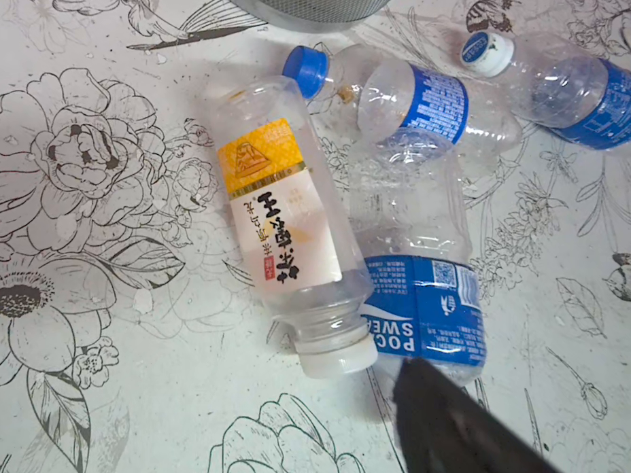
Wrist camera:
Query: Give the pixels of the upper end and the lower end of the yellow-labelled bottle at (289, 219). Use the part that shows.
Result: (245, 84) and (339, 375)
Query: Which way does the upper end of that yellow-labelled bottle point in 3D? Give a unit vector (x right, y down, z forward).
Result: [-0.31, -0.95, -0.04]
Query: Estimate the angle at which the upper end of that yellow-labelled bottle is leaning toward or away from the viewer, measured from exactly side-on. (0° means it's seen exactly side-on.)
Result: 0°.
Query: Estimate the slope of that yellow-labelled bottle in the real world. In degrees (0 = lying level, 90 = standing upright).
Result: 1°.
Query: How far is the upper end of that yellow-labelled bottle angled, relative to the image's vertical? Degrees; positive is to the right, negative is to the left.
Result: -18
